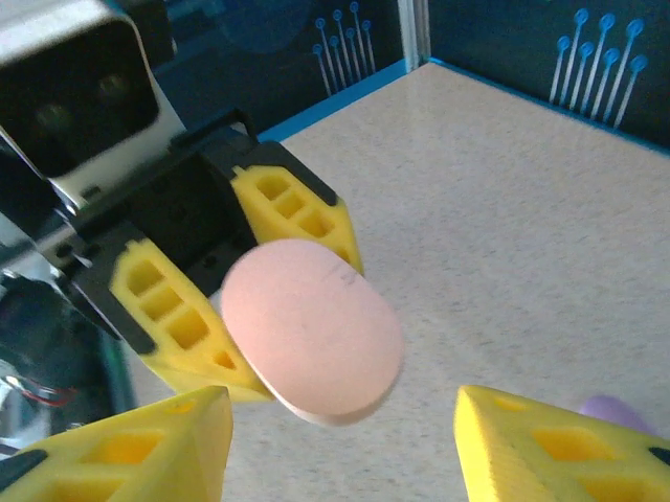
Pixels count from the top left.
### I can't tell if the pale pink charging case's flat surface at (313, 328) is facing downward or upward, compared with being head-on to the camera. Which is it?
up

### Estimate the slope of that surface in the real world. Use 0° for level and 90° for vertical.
13 deg

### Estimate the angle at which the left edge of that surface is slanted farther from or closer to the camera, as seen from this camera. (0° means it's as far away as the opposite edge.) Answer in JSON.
{"direction": "farther", "degrees": 8}

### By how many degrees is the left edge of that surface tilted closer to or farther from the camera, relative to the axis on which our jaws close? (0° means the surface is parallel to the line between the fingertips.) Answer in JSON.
{"direction": "farther", "degrees": 4}

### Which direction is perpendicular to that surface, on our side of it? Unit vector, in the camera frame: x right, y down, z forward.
(-0.08, -0.51, -0.85)

